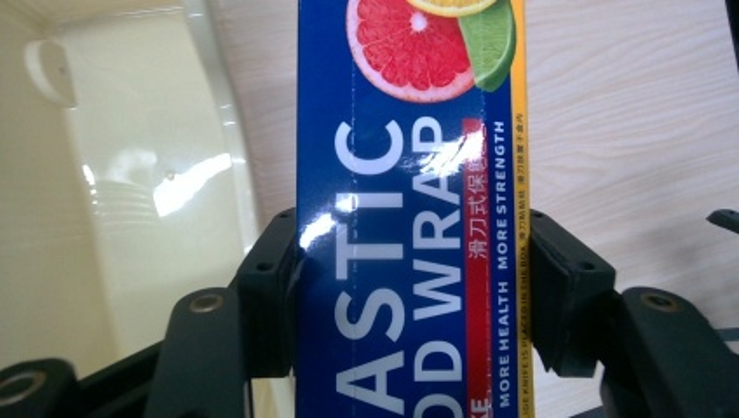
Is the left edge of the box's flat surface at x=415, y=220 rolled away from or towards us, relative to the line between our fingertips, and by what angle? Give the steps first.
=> Normal (right, down, forward): x=0.01, y=-0.08, z=-1.00
Line between the fingertips: x=1.00, y=0.00, z=0.00
Result: 0 degrees
